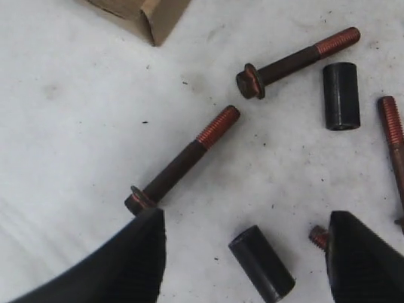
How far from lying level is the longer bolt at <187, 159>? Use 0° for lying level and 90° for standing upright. 3 degrees
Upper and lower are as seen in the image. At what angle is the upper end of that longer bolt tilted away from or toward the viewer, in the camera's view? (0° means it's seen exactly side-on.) 2 degrees away from the viewer
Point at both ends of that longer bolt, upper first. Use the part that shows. <236, 108> and <134, 214>
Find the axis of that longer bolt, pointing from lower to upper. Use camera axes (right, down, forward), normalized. x=0.69, y=-0.72, z=0.08
